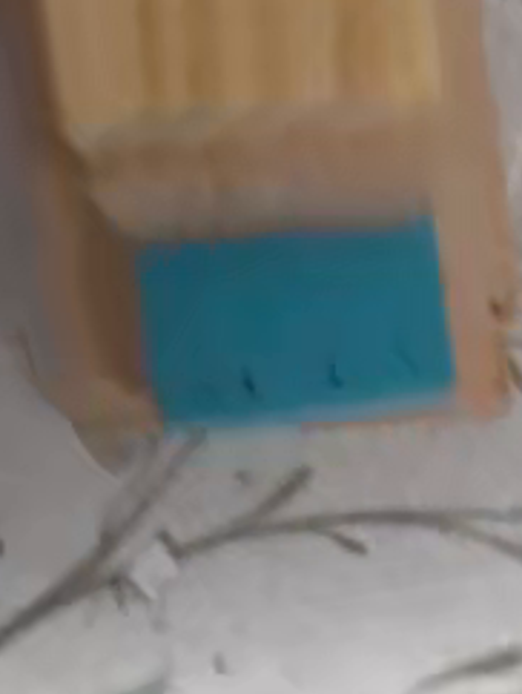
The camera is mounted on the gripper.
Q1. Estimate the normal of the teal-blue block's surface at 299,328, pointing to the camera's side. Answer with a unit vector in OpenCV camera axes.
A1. (-0.01, -0.01, -1.00)

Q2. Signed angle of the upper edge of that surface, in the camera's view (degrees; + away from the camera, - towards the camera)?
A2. 1

